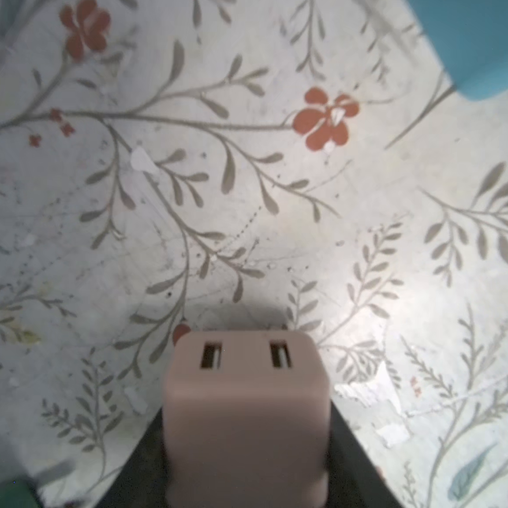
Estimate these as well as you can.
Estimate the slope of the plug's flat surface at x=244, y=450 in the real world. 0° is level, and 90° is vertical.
1°.
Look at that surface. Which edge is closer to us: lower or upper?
The upper edge.
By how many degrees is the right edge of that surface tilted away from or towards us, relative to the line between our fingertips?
Towards us by 1°.
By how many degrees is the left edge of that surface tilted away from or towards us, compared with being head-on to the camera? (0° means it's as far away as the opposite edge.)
0°.
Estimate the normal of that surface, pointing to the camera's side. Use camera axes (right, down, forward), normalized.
(0.03, 0.17, -0.98)
